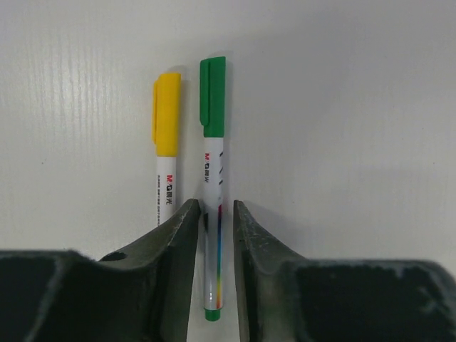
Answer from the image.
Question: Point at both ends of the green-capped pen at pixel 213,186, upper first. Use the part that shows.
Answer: 213,57 and 214,320

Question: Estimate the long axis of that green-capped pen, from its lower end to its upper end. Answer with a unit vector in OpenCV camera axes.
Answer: (0.00, -1.00, -0.10)

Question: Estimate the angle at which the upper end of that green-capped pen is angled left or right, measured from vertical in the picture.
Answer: 0 degrees.

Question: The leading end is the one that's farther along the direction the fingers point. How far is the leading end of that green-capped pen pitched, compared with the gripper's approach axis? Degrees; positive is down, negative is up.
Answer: -46

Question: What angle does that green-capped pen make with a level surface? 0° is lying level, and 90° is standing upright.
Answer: 1 degree.

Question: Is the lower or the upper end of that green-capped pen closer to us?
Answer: Upper.

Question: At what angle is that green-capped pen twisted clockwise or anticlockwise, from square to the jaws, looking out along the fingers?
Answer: 0 degrees.

